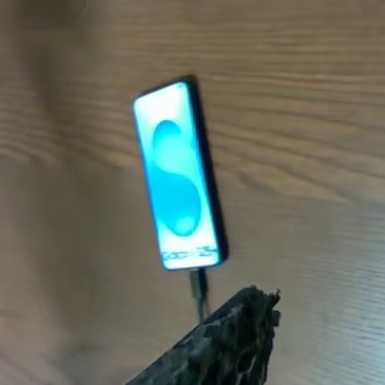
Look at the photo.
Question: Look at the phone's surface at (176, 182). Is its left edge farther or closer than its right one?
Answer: farther

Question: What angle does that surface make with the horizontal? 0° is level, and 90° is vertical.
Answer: 1 deg

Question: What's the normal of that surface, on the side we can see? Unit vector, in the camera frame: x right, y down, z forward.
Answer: x=-0.76, y=0.13, z=-0.64

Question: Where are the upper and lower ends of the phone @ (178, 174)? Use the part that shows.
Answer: (162, 78) and (194, 270)

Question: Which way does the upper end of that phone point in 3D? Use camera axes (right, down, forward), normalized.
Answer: x=-0.17, y=-0.99, z=0.00

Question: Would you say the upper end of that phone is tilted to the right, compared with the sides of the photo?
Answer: nope

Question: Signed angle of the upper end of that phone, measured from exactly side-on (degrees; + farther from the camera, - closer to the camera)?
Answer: 3

